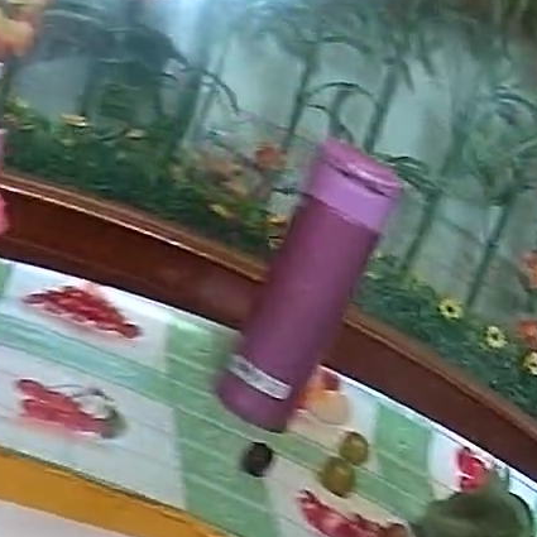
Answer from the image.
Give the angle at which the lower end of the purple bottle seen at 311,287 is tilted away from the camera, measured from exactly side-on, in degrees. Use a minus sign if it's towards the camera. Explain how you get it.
Ends: lower 244,418; upper 371,157
Axis, upper to lower (right, down, forward): [-0.44, 0.89, 0.15]
Result: 9
